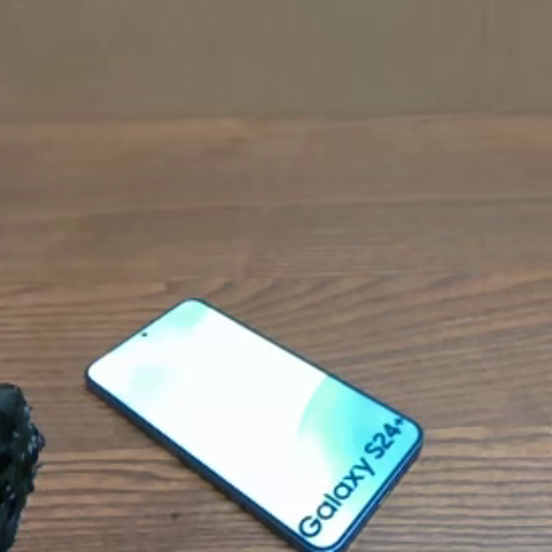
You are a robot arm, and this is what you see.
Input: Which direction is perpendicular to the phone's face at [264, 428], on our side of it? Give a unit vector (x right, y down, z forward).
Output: (-0.06, -0.79, -0.61)
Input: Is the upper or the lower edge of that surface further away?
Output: upper
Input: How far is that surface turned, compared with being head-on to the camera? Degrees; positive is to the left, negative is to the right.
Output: 6
